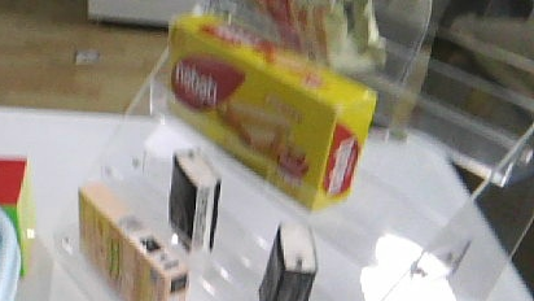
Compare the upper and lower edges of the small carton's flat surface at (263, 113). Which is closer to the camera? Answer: Upper.
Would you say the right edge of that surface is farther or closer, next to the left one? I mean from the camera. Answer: Closer.
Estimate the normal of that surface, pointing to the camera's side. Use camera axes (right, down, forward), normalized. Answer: x=-0.75, y=0.25, z=-0.61
